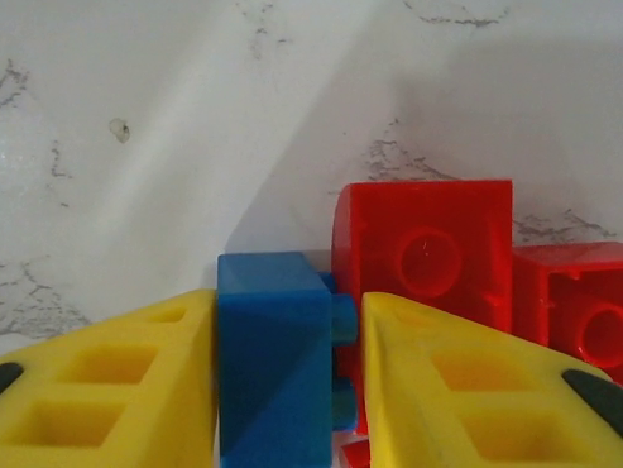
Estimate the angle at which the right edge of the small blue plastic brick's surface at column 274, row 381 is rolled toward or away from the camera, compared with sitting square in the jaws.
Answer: 9° away.
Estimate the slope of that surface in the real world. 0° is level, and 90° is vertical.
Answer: 1°.
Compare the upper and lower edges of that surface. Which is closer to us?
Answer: Upper.
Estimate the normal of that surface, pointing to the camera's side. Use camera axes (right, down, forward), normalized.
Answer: x=0.18, y=0.17, z=-0.97
